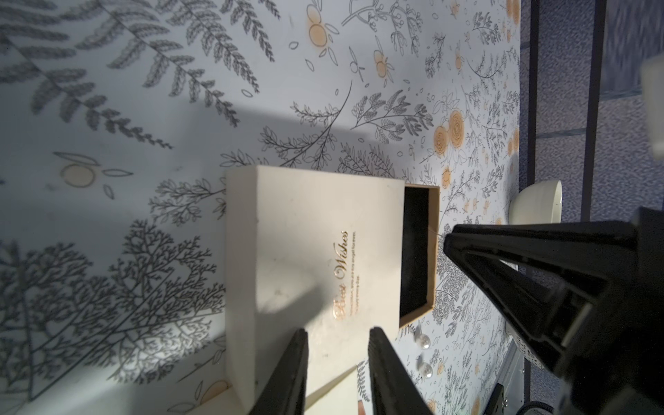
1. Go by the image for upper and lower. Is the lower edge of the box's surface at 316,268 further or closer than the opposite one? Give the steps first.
Normal (right, down, forward): [0.63, 0.08, -0.77]
Result: Further.
